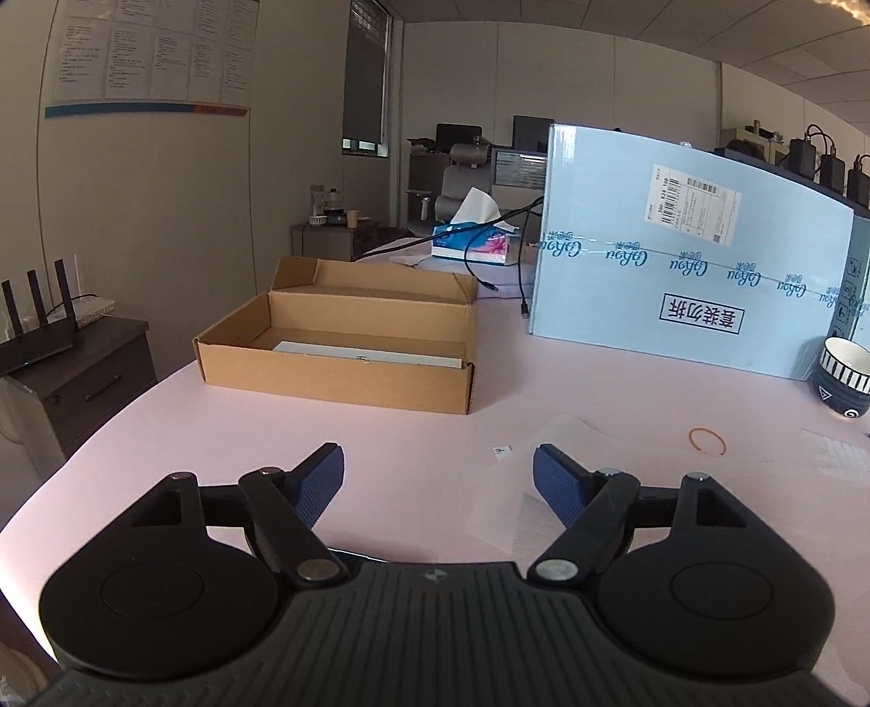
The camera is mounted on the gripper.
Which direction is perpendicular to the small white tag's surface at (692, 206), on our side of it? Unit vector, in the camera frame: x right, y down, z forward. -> (-0.26, 0.42, -0.87)
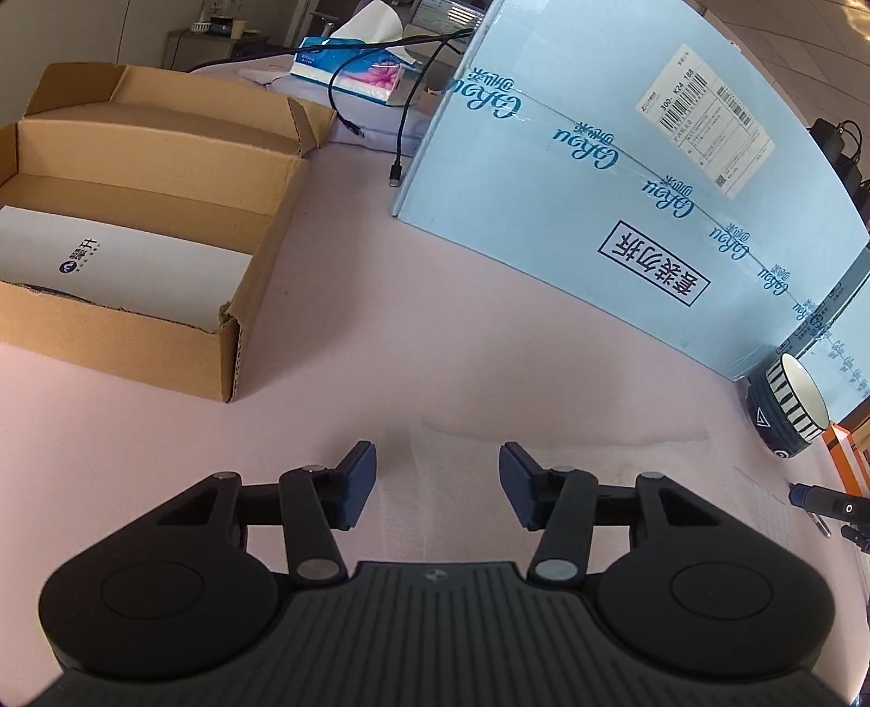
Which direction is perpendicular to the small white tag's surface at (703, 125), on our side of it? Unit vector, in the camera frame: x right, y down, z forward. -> (-0.07, 0.70, -0.71)
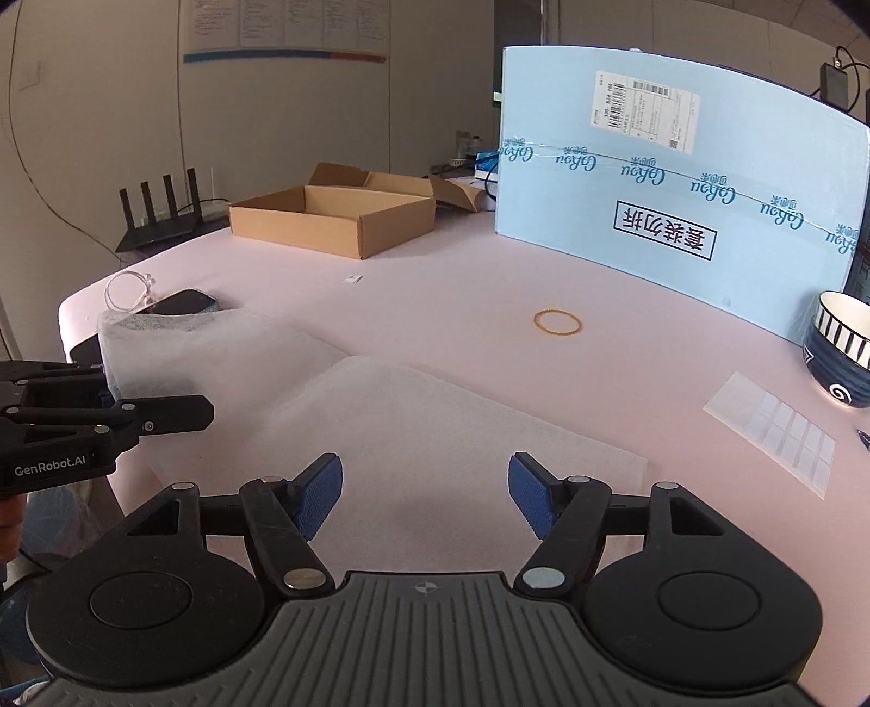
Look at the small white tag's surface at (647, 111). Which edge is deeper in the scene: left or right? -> the left edge
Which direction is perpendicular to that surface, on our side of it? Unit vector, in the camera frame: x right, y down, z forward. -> (-0.65, 0.40, -0.65)
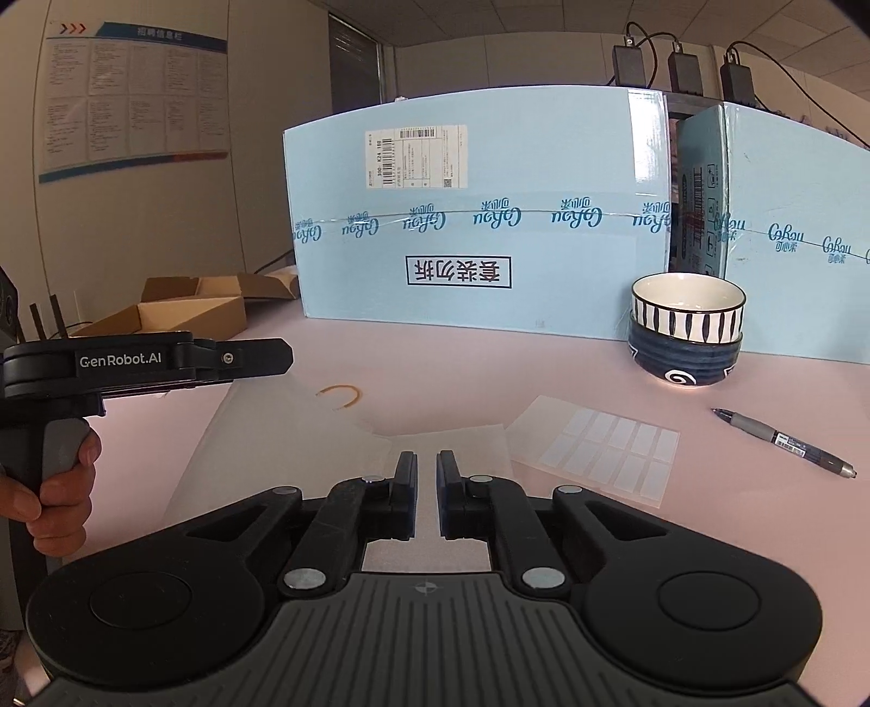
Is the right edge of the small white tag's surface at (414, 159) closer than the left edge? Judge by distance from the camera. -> yes
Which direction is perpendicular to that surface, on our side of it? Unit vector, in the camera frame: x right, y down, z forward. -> (-0.36, 0.38, -0.85)
